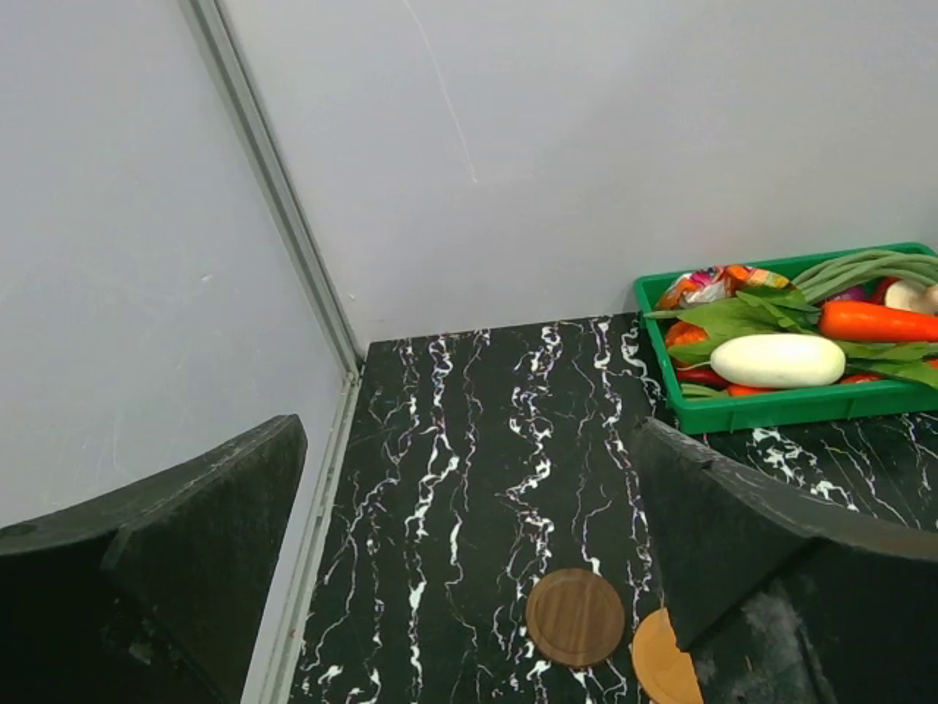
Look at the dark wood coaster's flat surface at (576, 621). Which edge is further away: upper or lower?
the upper edge
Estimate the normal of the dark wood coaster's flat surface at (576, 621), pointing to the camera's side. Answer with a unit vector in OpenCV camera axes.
(-0.16, -0.73, -0.67)
